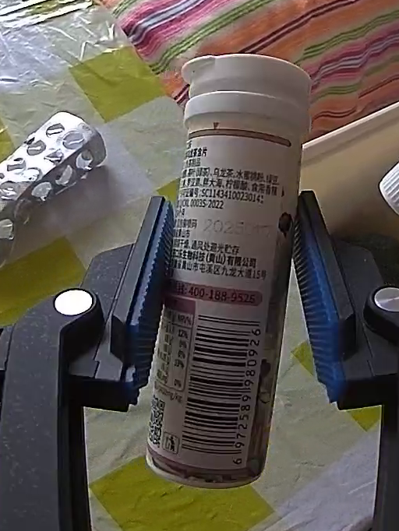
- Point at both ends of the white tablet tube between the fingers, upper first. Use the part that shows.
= (256, 55) and (200, 486)
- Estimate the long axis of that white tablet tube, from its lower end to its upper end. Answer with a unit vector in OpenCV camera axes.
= [0.14, -0.99, 0.00]
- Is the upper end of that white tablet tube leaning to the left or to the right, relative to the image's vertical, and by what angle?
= to the right by 7°
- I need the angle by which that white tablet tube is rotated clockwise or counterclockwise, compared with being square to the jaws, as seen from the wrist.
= clockwise by 9°
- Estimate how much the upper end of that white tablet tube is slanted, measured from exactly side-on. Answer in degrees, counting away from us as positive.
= -1
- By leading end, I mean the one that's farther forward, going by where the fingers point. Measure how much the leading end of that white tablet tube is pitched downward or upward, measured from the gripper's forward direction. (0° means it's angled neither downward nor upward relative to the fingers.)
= upward by 54°
